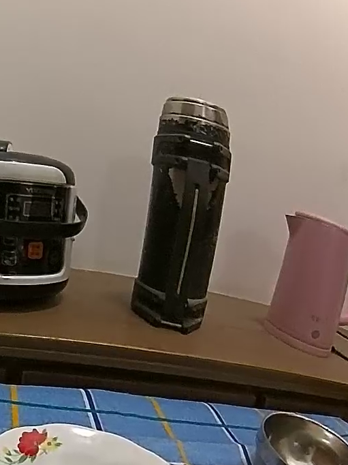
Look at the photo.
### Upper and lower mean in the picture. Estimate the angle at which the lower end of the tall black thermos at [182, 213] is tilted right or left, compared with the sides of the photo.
8° left

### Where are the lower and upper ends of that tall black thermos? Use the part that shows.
[162, 328] and [193, 98]

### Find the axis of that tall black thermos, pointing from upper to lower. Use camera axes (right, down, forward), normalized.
x=-0.19, y=0.98, z=0.03

